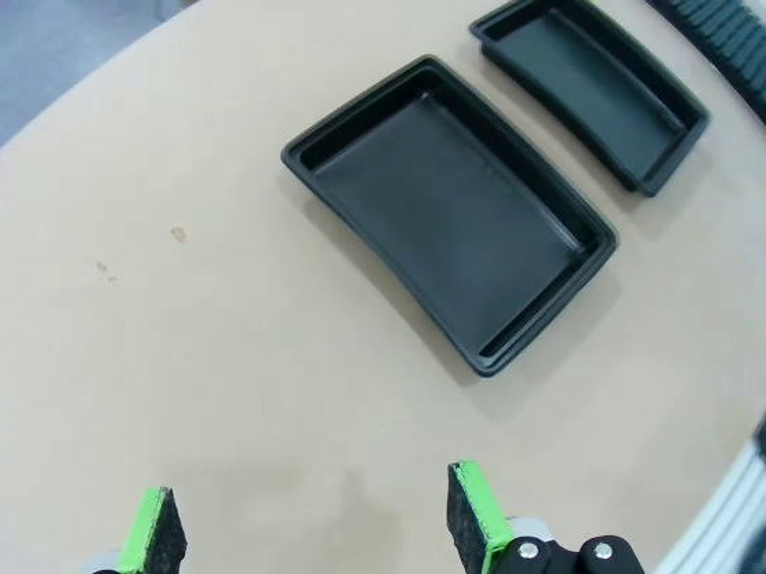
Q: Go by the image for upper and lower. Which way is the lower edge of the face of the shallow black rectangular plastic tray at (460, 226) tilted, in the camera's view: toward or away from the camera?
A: toward the camera
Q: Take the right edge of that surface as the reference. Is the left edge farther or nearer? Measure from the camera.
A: nearer
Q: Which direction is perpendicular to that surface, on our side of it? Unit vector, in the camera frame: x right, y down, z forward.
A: [0.11, -0.27, -0.96]
